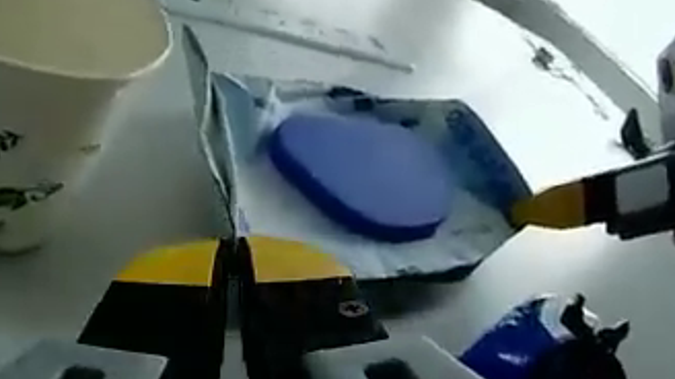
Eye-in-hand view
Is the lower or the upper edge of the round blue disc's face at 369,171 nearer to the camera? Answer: Lower
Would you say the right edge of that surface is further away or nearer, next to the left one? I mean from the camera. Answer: Further away
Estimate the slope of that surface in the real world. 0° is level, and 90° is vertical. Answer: 2°
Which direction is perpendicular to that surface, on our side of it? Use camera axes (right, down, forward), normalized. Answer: [0.49, -0.63, -0.60]
